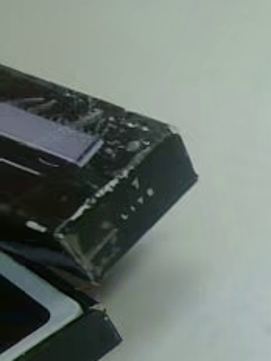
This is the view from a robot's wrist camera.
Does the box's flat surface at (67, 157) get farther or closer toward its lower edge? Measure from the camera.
closer
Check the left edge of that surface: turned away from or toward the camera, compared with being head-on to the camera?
away
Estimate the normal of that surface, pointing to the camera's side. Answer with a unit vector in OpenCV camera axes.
[-0.27, -0.72, -0.64]
